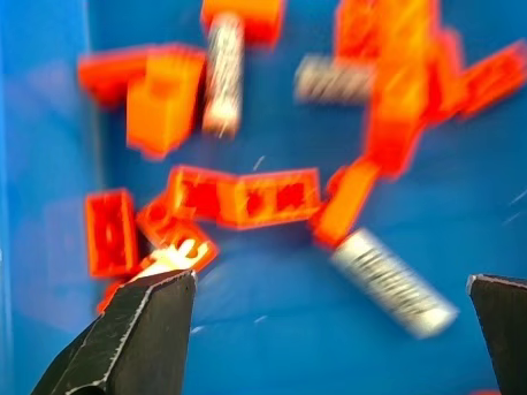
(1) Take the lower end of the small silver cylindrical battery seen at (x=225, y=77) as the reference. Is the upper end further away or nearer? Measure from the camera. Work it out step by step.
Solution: Ends: upper (x=230, y=13); lower (x=221, y=136)
Axis, lower to upper (right, down, forward): (0.05, -0.92, 0.38)
Result: further away
